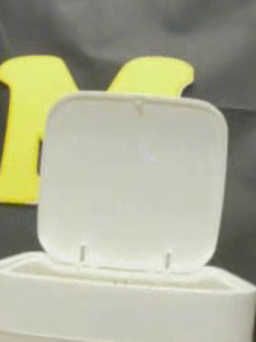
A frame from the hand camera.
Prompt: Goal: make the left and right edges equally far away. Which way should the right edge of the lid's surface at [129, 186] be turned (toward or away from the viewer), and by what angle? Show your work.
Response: Normal (right, down, forward): (-0.03, -0.08, -1.00)
Result: Turn it 1° away from the viewer.

